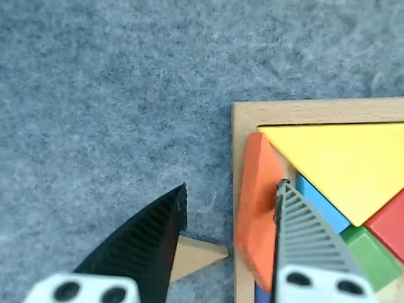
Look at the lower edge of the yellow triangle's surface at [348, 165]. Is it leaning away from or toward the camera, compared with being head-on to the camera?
Away from the camera.
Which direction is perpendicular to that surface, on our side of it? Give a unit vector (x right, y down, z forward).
x=0.01, y=0.20, z=-0.98
